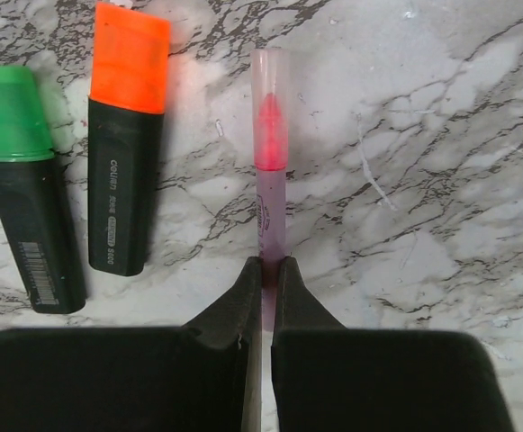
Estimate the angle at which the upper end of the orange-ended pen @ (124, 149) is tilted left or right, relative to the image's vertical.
Right by 5 deg
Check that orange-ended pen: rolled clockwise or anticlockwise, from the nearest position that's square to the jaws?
Clockwise
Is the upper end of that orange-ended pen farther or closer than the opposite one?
Closer
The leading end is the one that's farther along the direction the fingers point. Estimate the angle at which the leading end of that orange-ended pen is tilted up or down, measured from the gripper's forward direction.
Up by 63 deg
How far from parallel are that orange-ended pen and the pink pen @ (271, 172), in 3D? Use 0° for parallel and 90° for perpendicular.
14 deg
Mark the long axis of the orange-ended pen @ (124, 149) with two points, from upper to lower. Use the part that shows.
(135, 11) and (115, 274)
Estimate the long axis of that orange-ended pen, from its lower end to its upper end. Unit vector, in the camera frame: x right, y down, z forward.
[0.22, -0.89, -0.39]
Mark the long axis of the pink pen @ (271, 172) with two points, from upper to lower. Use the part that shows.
(270, 48) and (272, 287)
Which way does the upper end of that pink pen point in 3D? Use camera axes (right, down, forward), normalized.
[-0.02, -0.93, -0.36]
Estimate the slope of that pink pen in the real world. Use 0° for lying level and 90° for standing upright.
2 deg
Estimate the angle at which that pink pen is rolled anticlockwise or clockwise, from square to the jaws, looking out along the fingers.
Clockwise by 1 deg
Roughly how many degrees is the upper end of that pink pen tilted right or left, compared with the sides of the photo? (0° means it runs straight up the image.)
0 deg
